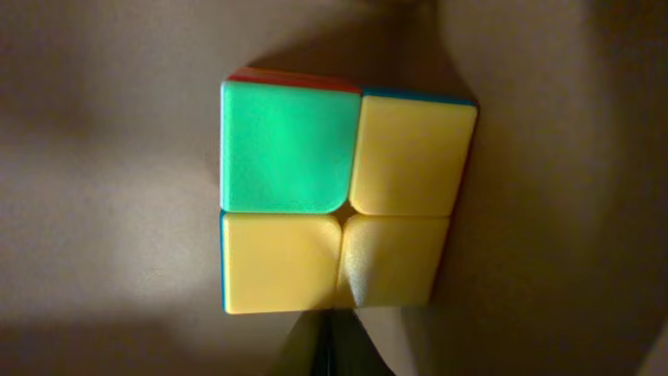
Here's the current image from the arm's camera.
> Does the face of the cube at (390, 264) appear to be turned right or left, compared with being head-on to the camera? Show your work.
Normal (right, down, forward): [0.25, 0.31, -0.92]
Result: right
